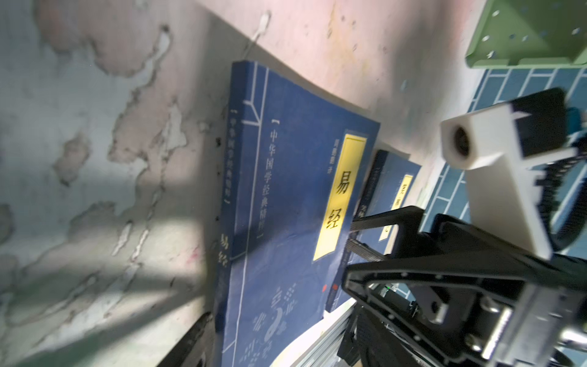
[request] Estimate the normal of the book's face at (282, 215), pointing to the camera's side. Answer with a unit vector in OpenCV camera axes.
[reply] x=0.72, y=0.30, z=-0.63
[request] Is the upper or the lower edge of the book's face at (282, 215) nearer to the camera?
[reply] upper
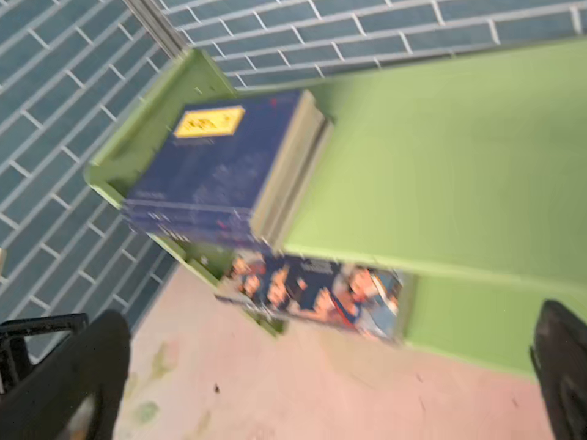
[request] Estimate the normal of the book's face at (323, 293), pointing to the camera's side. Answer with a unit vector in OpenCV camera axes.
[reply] x=-0.50, y=-0.55, z=-0.67
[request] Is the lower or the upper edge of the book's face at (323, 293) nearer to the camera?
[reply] lower
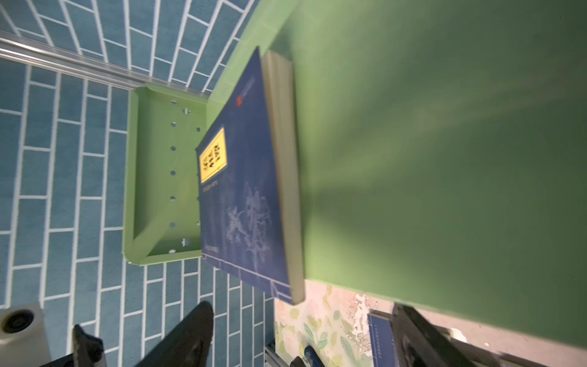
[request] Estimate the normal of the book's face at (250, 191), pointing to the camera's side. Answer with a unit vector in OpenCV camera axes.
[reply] x=-0.80, y=0.02, z=-0.59
